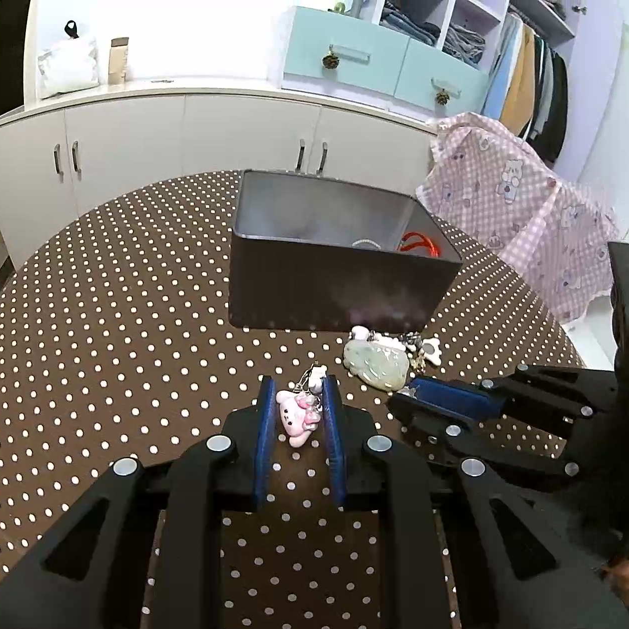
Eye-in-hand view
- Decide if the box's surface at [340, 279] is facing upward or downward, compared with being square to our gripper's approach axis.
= downward
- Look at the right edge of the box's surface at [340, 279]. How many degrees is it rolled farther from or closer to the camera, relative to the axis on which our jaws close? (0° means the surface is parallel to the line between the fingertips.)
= farther from the camera by 6°
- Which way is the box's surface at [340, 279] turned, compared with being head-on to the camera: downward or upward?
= downward
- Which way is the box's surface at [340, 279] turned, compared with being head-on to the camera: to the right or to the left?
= to the right
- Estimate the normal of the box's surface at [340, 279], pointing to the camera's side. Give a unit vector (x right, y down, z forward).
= x=0.14, y=0.73, z=-0.67
